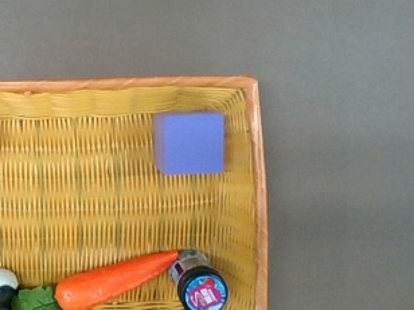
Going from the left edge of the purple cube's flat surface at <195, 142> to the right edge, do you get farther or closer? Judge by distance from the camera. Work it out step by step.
Normal (right, down, forward): (0.26, 0.11, -0.96)
Result: Farther
